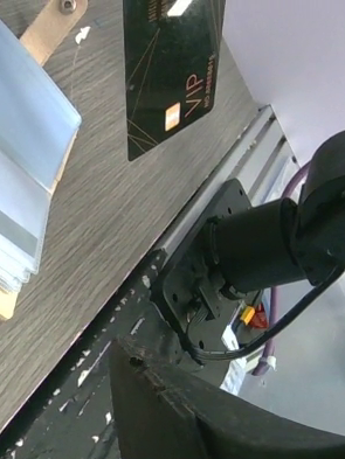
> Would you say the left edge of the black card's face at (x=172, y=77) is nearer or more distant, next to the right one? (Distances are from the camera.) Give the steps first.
Normal (right, down, forward): x=0.70, y=0.51, z=-0.51
Result: Nearer
